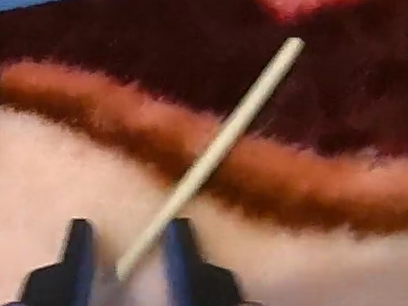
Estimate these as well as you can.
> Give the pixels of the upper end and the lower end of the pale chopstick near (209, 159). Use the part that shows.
(298, 38) and (114, 277)
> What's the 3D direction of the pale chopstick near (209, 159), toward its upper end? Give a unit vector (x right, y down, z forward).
[0.60, -0.77, 0.19]
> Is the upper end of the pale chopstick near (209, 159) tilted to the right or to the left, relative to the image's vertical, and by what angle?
38 deg right.
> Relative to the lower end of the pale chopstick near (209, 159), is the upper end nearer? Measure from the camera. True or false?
False.
